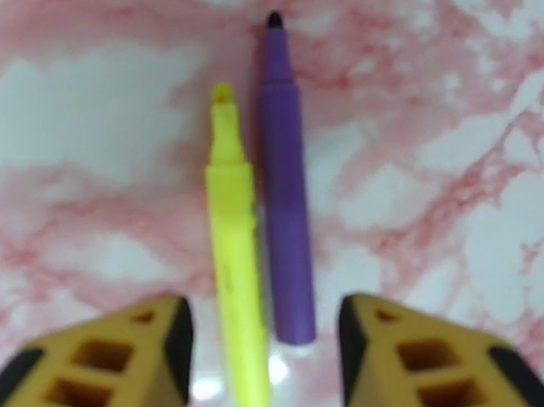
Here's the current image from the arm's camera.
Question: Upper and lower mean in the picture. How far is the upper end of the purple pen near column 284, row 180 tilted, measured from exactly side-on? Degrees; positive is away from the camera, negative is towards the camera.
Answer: -5

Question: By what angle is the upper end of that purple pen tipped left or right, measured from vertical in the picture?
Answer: 4° left.

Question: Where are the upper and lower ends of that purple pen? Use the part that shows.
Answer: column 273, row 12 and column 294, row 345

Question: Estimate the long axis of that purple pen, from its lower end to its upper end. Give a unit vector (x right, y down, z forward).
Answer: x=-0.07, y=-0.99, z=-0.13

